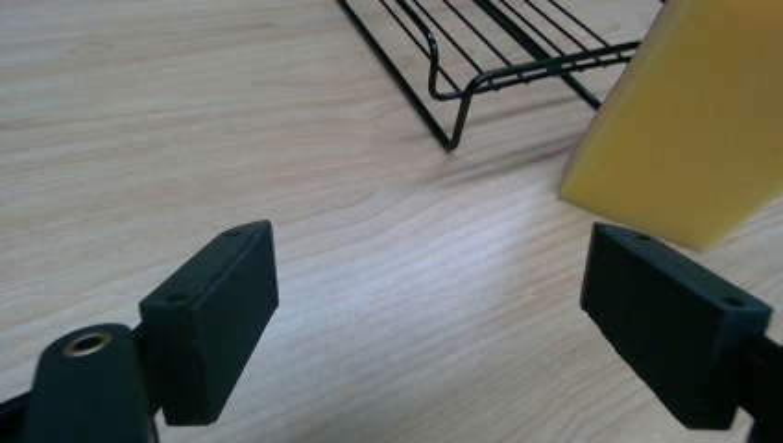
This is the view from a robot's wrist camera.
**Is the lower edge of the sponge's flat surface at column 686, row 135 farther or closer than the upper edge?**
Farther.

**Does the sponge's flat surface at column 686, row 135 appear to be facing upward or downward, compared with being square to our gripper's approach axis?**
Down.

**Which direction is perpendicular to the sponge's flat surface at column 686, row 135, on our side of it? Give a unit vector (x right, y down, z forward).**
x=-0.41, y=0.71, z=-0.57

